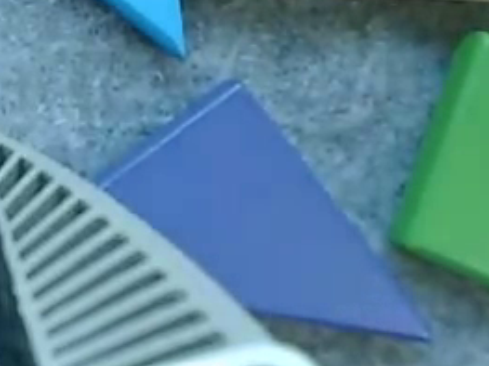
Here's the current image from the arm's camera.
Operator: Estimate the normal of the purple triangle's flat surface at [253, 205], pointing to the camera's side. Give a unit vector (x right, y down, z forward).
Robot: (0.19, -0.02, -0.98)
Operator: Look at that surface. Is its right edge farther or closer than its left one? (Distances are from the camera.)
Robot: Farther.
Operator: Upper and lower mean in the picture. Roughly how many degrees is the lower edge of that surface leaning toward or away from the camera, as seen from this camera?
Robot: 0 deg.
